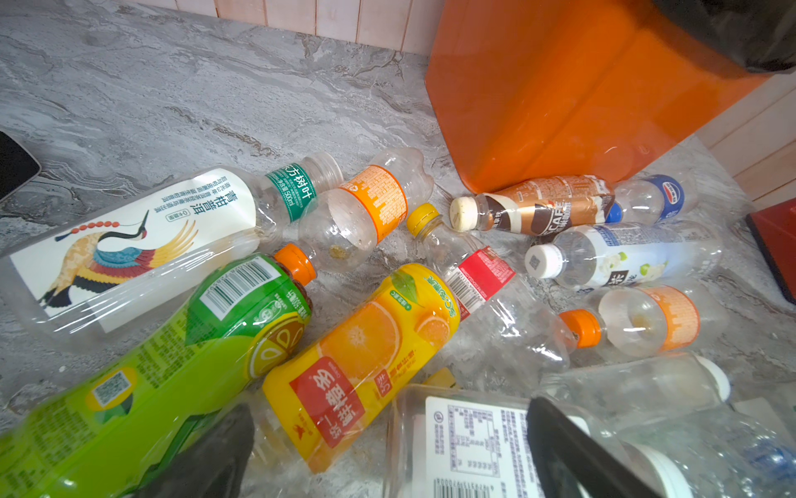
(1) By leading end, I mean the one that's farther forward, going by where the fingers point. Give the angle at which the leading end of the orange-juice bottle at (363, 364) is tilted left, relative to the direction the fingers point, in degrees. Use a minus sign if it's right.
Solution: -47
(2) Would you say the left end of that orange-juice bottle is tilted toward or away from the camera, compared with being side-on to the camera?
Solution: toward
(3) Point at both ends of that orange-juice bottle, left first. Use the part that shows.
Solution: (257, 467) and (446, 284)
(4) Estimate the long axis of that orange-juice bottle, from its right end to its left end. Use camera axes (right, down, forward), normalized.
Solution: (-0.69, 0.50, -0.52)
